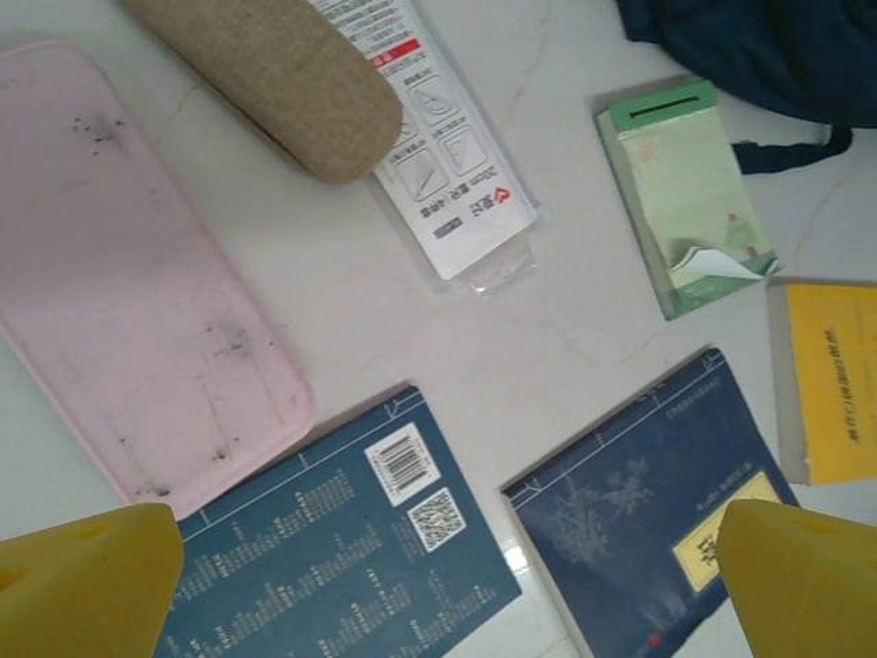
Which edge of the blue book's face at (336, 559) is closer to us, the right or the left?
the left edge
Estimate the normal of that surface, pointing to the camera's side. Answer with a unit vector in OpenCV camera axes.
[0.36, -0.13, -0.92]
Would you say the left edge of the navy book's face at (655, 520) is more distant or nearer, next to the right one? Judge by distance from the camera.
nearer
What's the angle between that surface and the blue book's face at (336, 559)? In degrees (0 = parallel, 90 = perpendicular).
4 deg
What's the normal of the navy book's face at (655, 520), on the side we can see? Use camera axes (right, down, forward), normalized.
[0.31, -0.18, -0.93]
